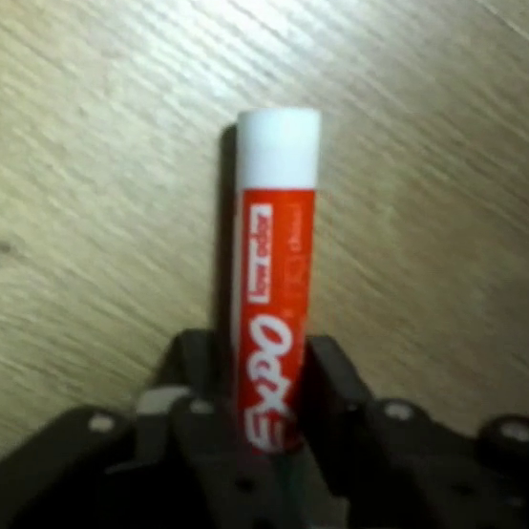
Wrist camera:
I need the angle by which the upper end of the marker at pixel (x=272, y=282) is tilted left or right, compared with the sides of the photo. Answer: right by 4°
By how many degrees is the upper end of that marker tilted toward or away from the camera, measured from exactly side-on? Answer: toward by 5°
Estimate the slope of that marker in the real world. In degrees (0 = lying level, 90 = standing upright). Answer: 1°
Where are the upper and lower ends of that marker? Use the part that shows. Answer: (x=284, y=108) and (x=260, y=452)
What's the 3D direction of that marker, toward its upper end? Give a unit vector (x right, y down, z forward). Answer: [0.06, -1.00, -0.06]
